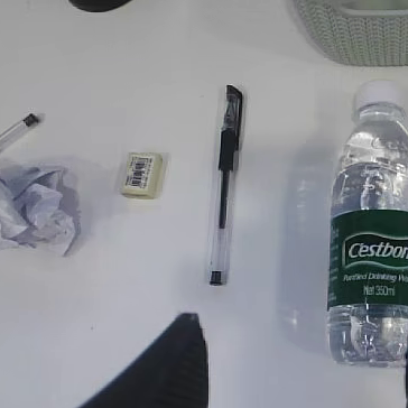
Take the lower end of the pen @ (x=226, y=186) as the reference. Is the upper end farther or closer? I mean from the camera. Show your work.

Ends: upper (x=234, y=86); lower (x=217, y=285)
Axis, lower to upper (right, down, forward): x=0.09, y=-0.97, z=0.24
Result: farther

